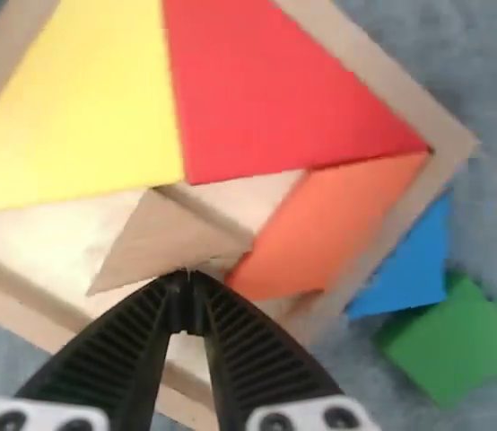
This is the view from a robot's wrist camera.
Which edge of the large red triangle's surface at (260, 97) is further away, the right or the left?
the right edge

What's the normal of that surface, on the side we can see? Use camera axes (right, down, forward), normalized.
[0.24, 0.25, -0.94]

